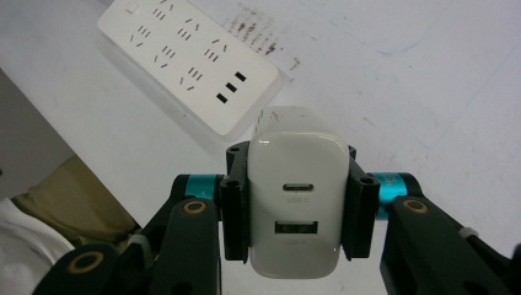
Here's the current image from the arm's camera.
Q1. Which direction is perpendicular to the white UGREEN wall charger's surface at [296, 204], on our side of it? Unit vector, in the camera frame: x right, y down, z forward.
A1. x=-0.02, y=0.28, z=-0.96

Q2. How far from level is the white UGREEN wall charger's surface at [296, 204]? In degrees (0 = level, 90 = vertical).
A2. 28°

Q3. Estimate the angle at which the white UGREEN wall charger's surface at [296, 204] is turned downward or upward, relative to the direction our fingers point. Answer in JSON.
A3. {"direction": "up", "degrees": 2}

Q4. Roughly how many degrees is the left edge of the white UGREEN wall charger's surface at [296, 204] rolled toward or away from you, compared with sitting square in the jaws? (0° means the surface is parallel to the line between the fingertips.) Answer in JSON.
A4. {"direction": "away", "degrees": 1}

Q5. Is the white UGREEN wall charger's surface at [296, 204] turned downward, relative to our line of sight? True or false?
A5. true

